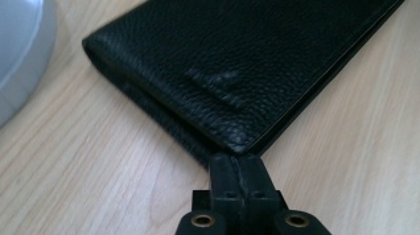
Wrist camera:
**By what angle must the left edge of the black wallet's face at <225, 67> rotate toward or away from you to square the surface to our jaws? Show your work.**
Normal (right, down, forward): [0.14, -0.51, -0.85]
Line between the fingertips: [1.00, 0.00, 0.02]
Result: Turn it 7 degrees away from me.

